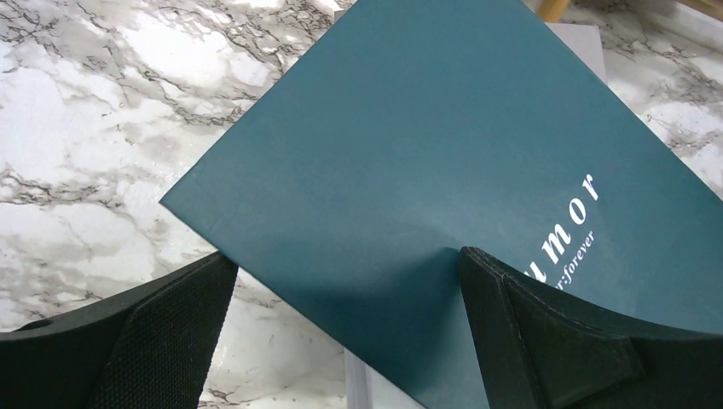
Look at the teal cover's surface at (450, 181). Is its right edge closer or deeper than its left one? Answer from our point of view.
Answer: deeper
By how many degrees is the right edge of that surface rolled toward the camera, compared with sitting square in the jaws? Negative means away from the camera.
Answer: -13
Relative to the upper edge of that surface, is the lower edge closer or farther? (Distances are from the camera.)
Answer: closer
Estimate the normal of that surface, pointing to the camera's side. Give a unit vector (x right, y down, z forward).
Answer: (0.23, -0.12, -0.97)
